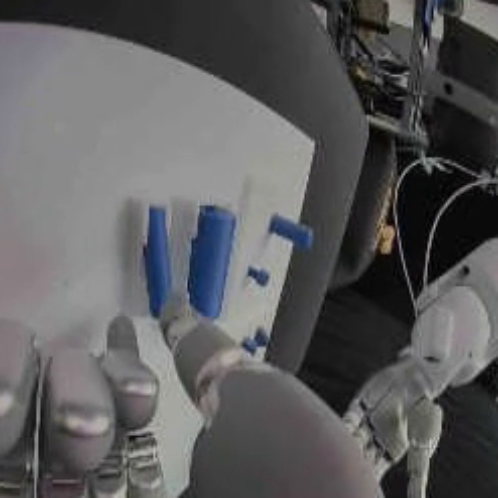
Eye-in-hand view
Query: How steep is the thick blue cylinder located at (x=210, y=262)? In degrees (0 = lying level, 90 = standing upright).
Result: 0 degrees.
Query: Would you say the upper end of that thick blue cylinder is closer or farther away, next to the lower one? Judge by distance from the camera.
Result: Closer.
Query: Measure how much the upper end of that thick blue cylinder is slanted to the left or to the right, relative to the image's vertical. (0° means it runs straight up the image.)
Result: 6 degrees to the right.
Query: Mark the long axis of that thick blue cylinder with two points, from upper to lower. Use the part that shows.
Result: (x=216, y=207) and (x=204, y=317)
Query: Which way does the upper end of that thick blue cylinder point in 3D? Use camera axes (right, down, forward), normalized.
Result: x=0.20, y=-0.93, z=-0.32
